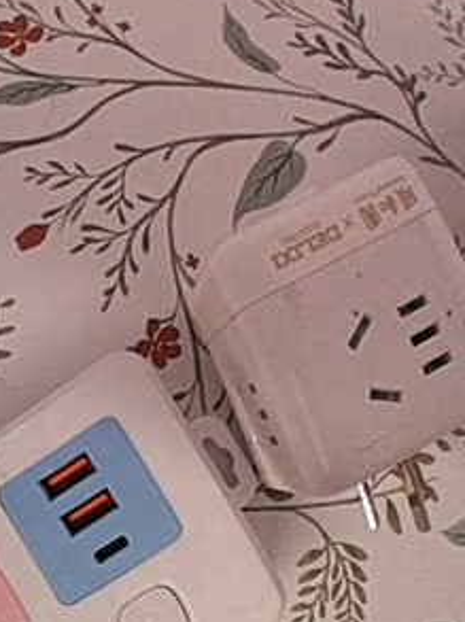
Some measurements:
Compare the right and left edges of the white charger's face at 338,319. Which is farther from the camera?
Right.
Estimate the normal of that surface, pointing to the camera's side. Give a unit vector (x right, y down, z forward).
[0.16, -0.17, -0.97]
